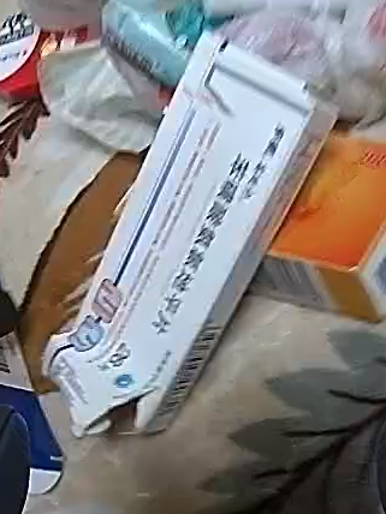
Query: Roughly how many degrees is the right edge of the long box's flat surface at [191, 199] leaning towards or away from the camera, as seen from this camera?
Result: 42° towards the camera
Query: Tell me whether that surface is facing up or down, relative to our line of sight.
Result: up
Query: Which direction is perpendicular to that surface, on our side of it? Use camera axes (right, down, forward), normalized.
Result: (-0.66, -0.08, -0.74)
